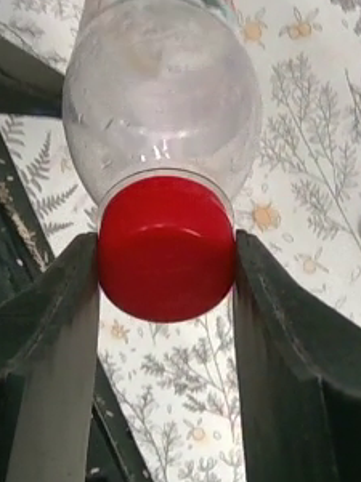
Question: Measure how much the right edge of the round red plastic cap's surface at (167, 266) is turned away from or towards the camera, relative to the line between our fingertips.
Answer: away from the camera by 5°

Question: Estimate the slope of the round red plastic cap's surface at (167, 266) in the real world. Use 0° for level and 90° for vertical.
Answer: 28°

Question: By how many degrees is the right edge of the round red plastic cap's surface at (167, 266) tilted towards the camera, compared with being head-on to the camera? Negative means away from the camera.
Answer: -5

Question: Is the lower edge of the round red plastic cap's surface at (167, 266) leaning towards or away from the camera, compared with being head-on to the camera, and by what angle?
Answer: away from the camera by 39°

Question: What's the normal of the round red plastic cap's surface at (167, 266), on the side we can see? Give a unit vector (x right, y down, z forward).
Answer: [0.09, 0.59, -0.80]

